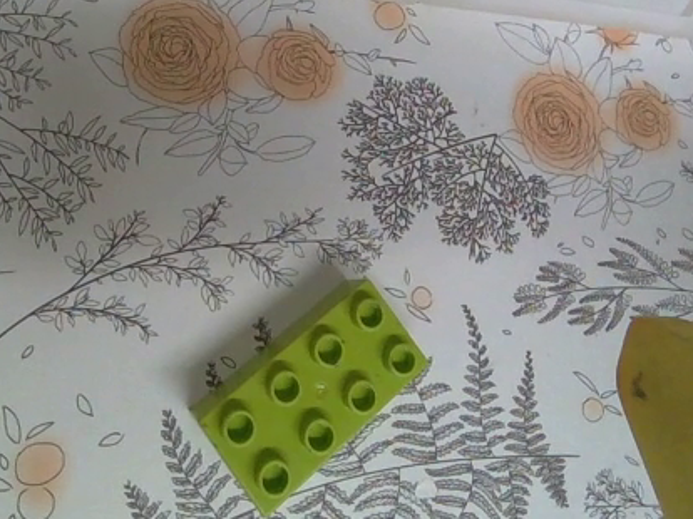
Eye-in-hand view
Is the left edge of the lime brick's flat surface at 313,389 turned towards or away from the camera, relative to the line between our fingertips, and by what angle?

towards by 14 degrees

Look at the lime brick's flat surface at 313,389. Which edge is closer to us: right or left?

left

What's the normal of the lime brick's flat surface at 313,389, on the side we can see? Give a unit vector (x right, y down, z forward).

[0.32, -0.11, -0.94]

